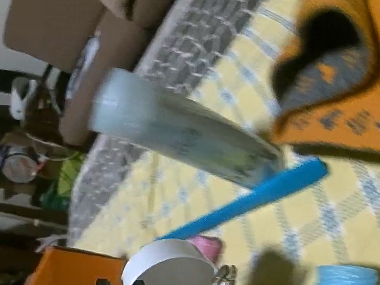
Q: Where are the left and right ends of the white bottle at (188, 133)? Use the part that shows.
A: (96, 94) and (275, 179)
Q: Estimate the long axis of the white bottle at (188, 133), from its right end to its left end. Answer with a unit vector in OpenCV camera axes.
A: [-0.81, -0.37, -0.47]
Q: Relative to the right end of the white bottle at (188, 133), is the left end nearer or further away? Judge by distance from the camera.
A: Nearer.
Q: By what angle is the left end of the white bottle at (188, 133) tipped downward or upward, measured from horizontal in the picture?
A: 25° up.
